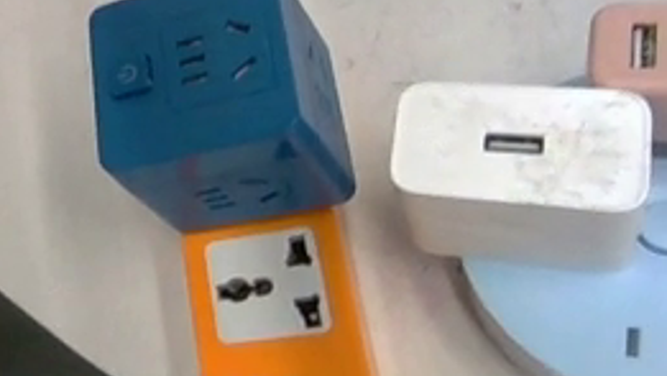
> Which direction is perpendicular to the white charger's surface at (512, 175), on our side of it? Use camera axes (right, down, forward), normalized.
x=-0.13, y=-0.34, z=-0.93
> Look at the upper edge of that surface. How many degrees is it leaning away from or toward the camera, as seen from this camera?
away from the camera by 20°
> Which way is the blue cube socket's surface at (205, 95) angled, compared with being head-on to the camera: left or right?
left
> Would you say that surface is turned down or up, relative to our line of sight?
up
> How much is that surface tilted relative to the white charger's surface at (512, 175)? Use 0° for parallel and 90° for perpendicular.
6°
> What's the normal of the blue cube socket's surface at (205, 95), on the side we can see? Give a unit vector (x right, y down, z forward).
x=-0.22, y=-0.34, z=-0.91
